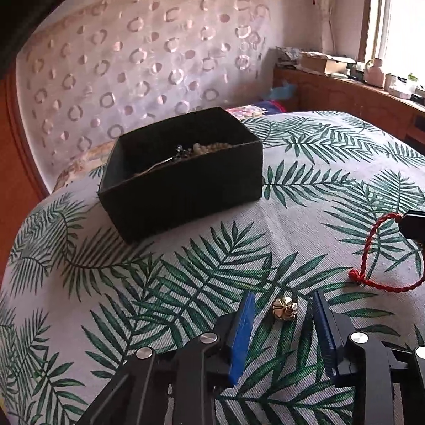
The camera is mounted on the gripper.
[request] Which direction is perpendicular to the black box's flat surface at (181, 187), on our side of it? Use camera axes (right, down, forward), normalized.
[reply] x=0.27, y=0.61, z=-0.74
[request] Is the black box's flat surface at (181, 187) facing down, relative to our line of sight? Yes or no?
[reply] Yes.
